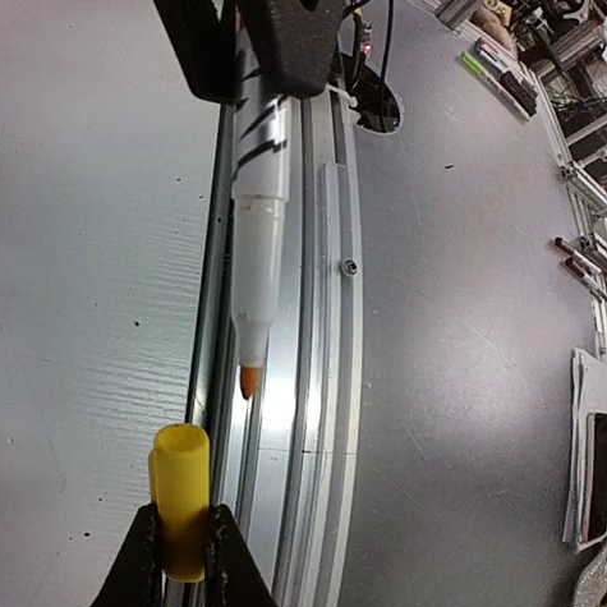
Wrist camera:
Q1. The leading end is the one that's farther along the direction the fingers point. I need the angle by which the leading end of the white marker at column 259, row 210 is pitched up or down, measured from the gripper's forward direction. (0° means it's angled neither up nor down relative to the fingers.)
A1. 74° up

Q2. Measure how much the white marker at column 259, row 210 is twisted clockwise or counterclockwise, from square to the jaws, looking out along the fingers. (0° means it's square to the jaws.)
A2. 1° clockwise

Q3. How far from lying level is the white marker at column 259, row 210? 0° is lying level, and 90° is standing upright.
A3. 24°

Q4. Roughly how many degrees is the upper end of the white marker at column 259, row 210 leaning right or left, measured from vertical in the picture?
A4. 1° right

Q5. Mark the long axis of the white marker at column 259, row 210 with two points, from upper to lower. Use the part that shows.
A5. column 257, row 22 and column 251, row 398

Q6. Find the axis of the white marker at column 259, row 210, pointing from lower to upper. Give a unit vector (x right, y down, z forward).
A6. x=0.06, y=-0.98, z=-0.17

